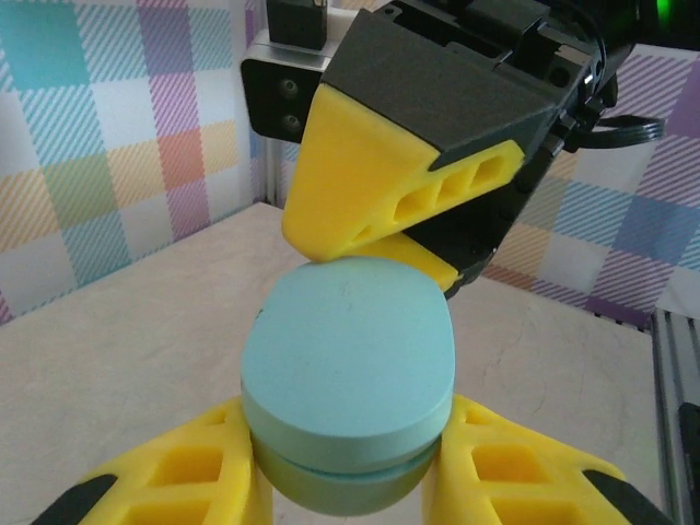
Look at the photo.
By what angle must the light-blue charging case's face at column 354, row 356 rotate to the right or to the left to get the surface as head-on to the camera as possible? turn it to the left by 3°
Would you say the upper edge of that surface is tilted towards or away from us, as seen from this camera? away from us
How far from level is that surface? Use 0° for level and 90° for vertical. 4°
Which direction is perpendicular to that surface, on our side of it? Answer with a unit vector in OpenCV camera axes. (0.03, -0.82, -0.57)
